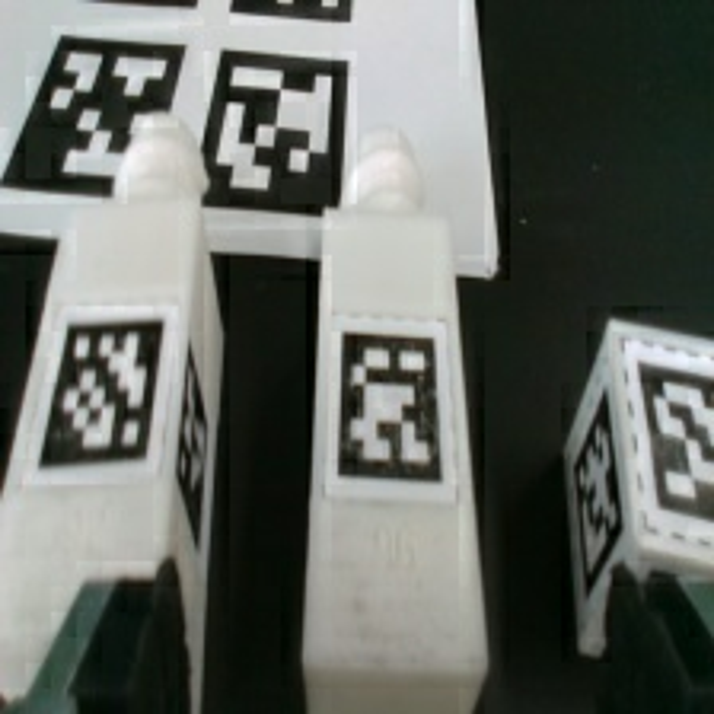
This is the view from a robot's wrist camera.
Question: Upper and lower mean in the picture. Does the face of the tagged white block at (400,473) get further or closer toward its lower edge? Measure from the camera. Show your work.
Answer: Normal (right, down, forward): [0.01, -0.62, -0.79]
Result: closer

